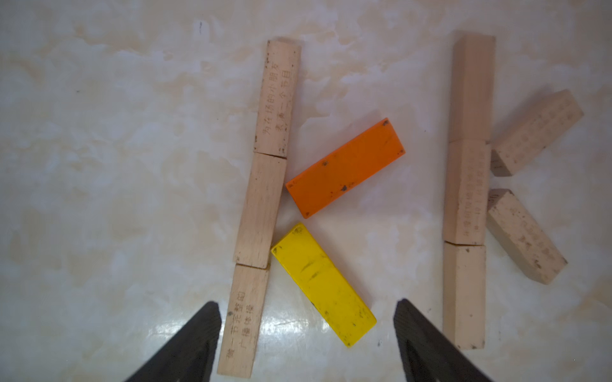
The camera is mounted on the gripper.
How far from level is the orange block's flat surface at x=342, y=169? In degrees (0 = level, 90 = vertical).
0 degrees.
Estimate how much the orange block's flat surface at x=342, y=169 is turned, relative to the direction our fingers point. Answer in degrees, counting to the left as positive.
-5
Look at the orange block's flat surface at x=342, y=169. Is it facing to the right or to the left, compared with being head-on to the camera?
To the right.
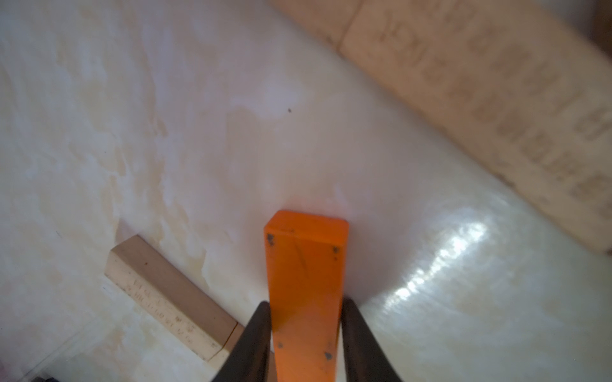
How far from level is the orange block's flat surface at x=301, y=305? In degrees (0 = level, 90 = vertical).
2 degrees.
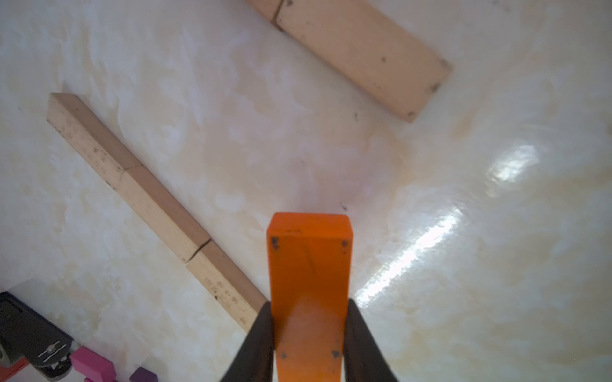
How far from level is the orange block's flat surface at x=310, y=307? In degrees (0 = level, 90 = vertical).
9 degrees.
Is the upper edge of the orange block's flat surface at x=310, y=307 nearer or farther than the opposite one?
Nearer.
